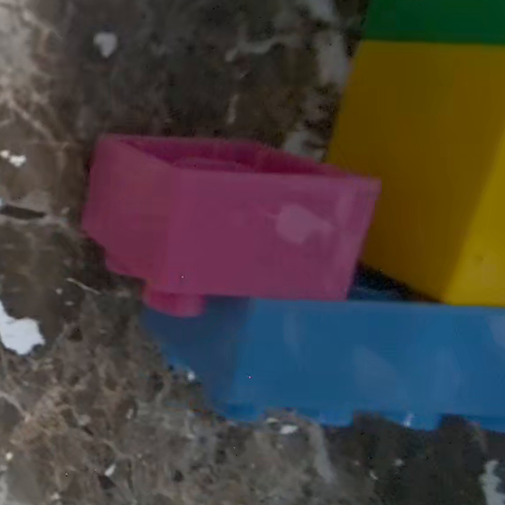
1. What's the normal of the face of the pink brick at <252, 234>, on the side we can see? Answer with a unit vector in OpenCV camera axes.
x=0.55, y=0.33, z=-0.77
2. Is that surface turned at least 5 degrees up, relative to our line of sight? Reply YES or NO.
NO
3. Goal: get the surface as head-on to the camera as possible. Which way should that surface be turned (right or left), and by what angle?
Turn it 36 degrees left
